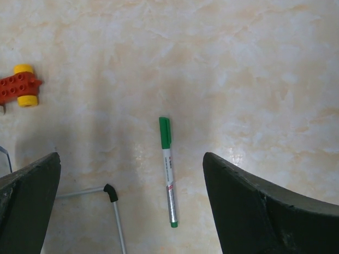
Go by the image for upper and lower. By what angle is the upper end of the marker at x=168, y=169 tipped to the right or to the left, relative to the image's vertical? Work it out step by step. Ends: upper x=163, y=116; lower x=173, y=227
Result: 5 deg left
